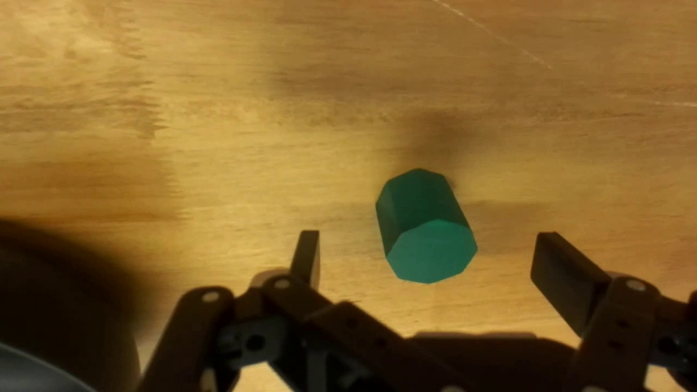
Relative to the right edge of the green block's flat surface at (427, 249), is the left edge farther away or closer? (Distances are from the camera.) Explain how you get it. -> Normal (right, down, forward): [0.12, 0.56, -0.82]
Result: Closer
